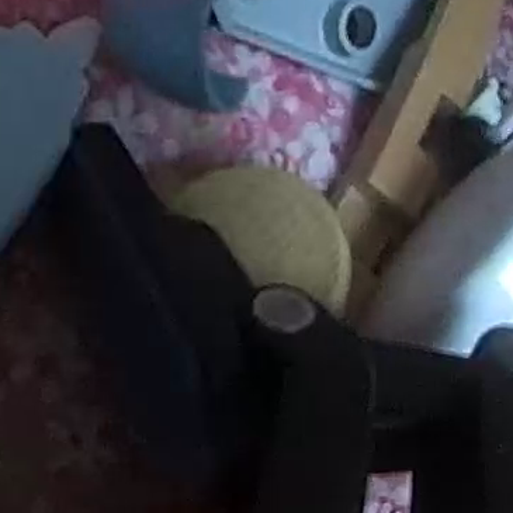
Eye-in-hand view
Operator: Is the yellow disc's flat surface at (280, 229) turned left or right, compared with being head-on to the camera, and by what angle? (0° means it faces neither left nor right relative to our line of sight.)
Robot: Right by 17 degrees
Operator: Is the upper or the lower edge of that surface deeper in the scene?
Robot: Upper
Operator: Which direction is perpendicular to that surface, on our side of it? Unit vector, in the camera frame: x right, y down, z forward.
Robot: [0.26, -0.28, -0.92]
